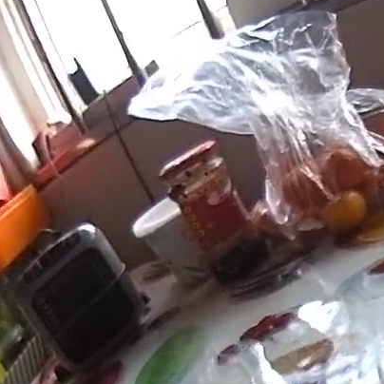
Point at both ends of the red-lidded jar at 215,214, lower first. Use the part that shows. 247,276 and 184,152
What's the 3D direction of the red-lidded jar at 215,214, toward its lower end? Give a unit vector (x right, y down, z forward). x=0.48, y=0.86, z=0.15
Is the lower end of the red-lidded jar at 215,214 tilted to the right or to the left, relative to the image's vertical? Right
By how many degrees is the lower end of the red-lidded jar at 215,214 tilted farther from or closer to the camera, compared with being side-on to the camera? 12° farther
